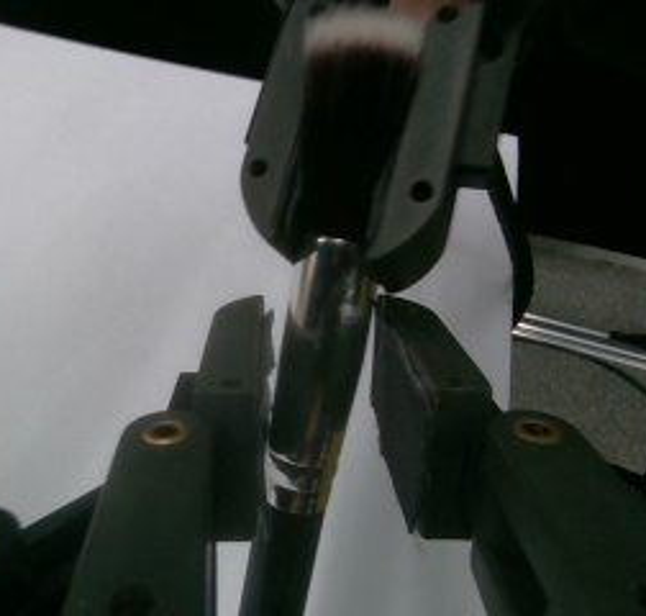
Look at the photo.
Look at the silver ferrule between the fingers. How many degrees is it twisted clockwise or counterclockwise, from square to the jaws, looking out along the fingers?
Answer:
10 degrees clockwise
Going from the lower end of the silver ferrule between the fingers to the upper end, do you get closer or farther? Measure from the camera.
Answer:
Closer
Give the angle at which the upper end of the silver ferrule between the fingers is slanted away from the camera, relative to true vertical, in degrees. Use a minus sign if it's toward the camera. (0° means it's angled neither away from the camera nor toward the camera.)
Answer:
29
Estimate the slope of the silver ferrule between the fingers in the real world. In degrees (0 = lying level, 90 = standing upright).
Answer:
61 degrees
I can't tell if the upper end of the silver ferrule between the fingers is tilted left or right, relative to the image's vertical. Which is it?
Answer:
Right
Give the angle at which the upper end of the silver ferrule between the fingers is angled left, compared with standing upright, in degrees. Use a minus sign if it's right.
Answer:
2
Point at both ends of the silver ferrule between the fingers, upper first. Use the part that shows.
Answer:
345,241 and 289,512
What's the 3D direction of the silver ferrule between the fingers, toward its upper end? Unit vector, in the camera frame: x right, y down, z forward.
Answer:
[0.19, -0.95, -0.25]
